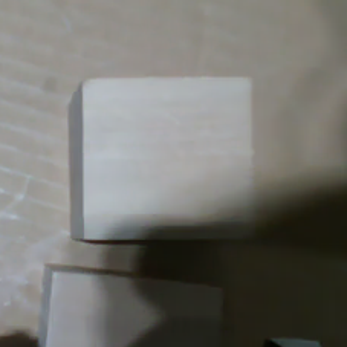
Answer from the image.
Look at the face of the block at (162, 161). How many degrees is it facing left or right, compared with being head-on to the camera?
11° right.
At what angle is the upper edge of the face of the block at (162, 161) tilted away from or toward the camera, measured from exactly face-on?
6° away from the camera.
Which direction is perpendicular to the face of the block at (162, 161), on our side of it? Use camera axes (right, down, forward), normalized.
[0.20, -0.09, -0.98]
